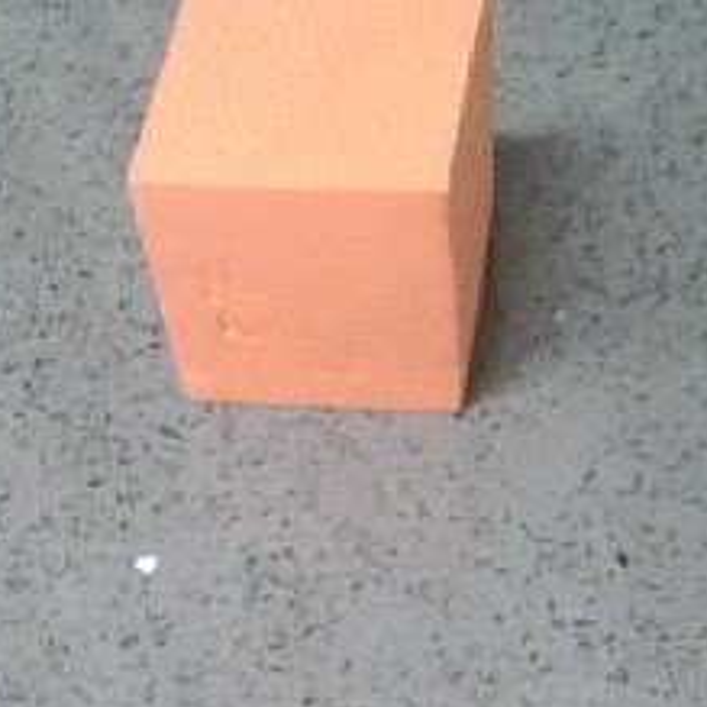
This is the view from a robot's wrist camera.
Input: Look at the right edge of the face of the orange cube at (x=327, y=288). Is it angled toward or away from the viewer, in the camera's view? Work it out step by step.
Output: Normal (right, down, forward): x=-0.14, y=0.75, z=-0.64
Result: Toward the viewer
